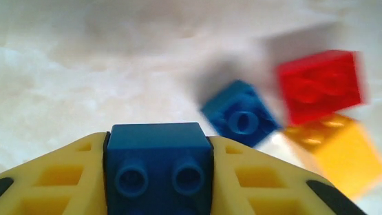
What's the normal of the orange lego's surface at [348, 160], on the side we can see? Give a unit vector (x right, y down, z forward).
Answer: x=0.20, y=0.29, z=-0.94
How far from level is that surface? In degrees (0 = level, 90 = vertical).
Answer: 1°
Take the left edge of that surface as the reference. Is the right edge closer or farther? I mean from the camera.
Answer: farther
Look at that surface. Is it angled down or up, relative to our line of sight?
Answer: down
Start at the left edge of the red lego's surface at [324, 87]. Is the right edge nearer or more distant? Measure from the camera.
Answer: more distant
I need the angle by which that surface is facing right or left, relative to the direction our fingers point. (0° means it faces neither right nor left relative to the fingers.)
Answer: right by 6°
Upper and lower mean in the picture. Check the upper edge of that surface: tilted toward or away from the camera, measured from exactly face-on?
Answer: toward the camera
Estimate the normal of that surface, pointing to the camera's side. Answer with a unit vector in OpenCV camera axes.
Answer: x=0.21, y=0.27, z=-0.94
